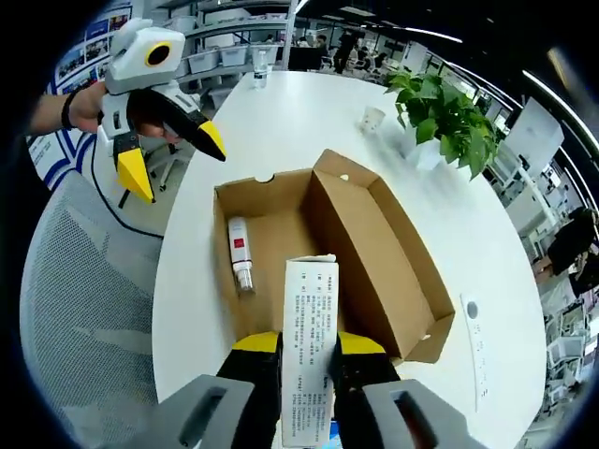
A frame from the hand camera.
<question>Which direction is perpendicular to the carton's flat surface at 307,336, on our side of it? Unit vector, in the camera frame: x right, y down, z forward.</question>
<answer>x=0.01, y=-0.37, z=-0.93</answer>
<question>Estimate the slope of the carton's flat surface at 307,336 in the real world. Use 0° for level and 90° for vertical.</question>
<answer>14 degrees</answer>
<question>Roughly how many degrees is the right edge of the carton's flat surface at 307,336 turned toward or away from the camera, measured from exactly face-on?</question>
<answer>away from the camera by 3 degrees</answer>
